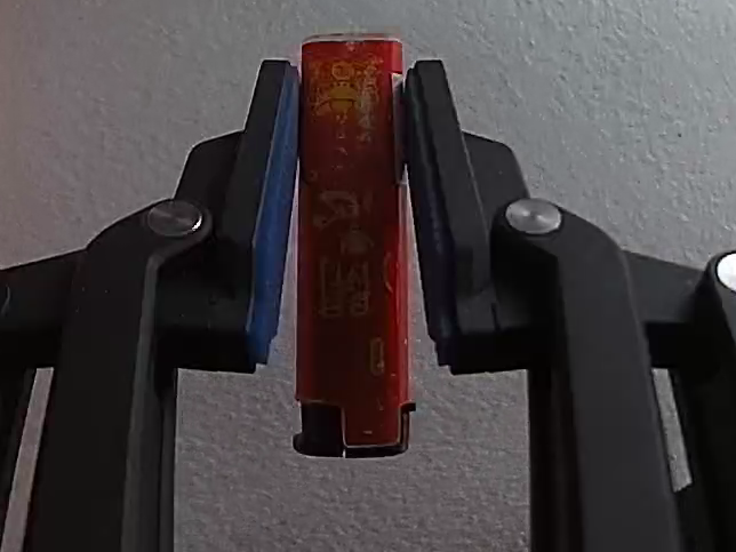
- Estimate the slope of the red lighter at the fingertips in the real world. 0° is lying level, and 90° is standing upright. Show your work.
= Ends: upper 350,37; lower 355,456
Axis, lower to upper (right, down, forward): [-0.02, -1.00, 0.04]
Up: [0.10, -0.18, -0.98]
Result: 8°
